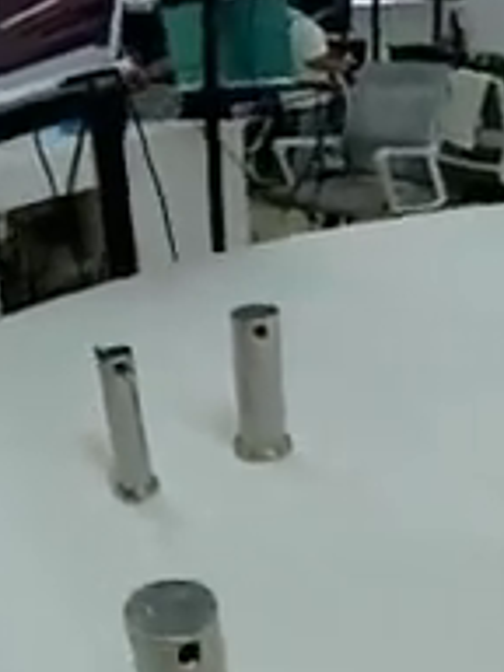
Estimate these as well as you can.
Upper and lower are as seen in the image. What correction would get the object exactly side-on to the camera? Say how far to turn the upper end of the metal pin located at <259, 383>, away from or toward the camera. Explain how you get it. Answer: Ends: upper <253, 305>; lower <264, 460>
Axis, lower to upper (right, down, forward): (-0.07, -0.93, -0.35)
Result: Turn it 24° away from the camera
